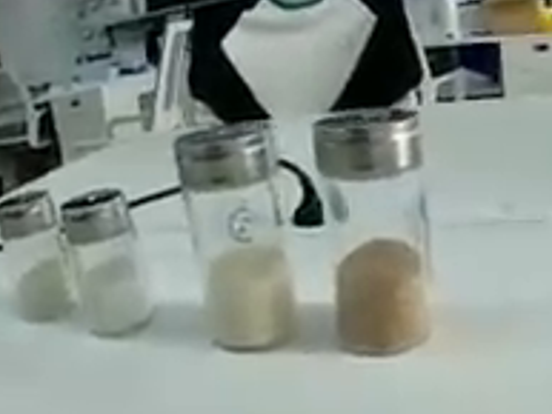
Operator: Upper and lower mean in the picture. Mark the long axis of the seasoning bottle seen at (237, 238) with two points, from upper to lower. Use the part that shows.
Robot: (220, 126) and (255, 349)
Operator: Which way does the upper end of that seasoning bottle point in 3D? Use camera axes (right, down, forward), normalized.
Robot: x=-0.13, y=-0.95, z=-0.29
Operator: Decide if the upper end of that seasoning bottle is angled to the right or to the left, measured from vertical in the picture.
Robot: Left.
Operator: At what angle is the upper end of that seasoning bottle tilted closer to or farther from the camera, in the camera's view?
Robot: Closer by 20°.
